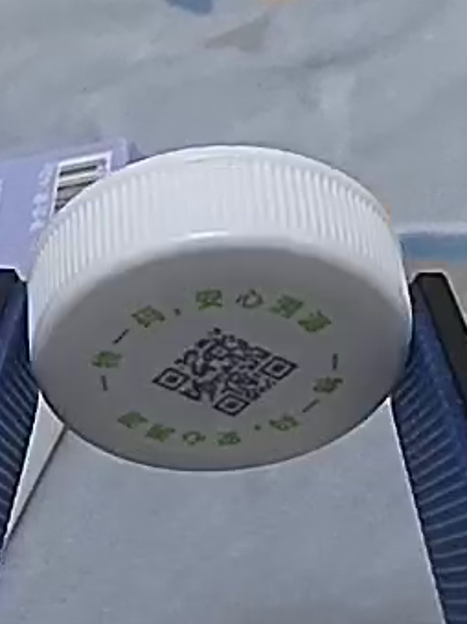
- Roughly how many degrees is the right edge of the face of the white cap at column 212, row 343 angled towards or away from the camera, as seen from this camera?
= Away from the camera by 5°.
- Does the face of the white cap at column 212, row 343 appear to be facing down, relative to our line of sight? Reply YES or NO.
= YES
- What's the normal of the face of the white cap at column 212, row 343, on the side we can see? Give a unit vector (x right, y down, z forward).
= (0.07, 0.71, -0.70)
